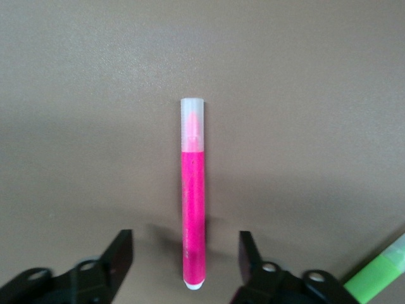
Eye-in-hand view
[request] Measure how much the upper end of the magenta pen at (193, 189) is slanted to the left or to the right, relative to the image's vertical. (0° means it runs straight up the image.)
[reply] 0 deg
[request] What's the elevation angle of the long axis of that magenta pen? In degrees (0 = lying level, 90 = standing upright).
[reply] 3 deg
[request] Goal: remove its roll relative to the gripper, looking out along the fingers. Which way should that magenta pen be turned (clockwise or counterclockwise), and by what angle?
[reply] turn it counterclockwise by 1 deg
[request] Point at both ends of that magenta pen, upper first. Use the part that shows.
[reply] (193, 98) and (193, 289)
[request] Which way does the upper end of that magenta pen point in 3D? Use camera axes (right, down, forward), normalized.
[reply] [0.00, -1.00, -0.03]
